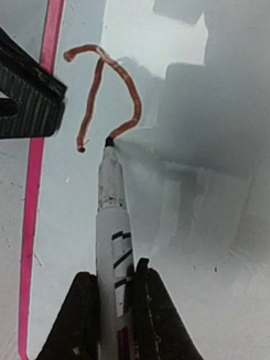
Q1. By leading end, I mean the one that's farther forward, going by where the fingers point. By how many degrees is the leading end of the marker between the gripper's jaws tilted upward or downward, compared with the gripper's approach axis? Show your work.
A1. Ends: upper (109, 138); lower (118, 359)
Axis, lower to upper (right, down, forward): x=-0.07, y=-0.66, z=0.75
Fingers: x=-0.05, y=-0.63, z=0.78
Result: Upward by 2 degrees.

